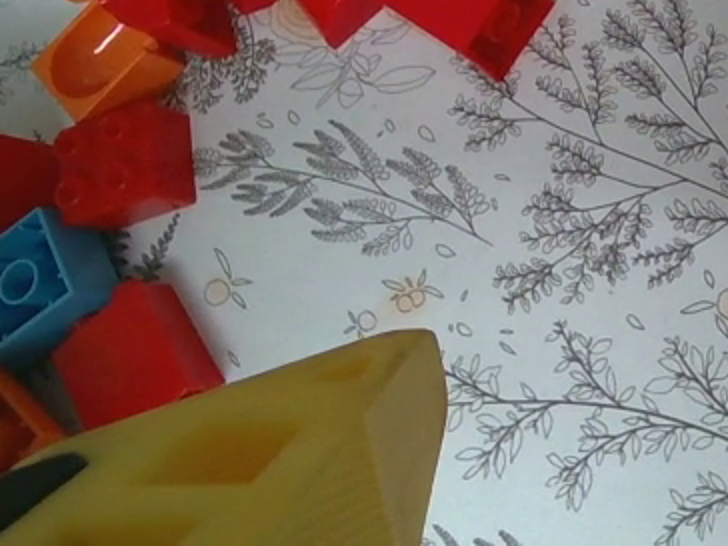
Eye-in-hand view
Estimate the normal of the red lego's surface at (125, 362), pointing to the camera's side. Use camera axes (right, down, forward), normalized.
(-0.49, -0.06, -0.87)
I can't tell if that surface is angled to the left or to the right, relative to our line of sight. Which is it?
left
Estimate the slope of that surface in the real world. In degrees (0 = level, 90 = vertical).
0°
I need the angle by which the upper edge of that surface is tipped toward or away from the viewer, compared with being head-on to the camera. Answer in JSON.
{"direction": "none", "degrees": 0}
